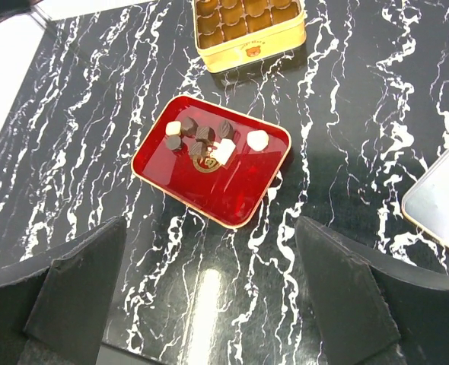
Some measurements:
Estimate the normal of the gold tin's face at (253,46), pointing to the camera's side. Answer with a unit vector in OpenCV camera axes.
(0.10, 0.92, -0.37)
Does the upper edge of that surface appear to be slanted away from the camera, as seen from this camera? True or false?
False
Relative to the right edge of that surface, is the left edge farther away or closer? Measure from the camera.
Closer
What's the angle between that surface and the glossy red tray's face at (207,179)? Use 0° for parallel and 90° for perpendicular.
89 degrees
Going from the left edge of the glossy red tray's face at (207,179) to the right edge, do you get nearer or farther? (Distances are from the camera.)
Nearer
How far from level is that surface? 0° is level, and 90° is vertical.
1 degree
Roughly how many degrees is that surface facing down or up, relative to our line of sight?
22 degrees up
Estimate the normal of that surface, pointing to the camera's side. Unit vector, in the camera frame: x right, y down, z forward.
(-0.31, -0.34, -0.89)
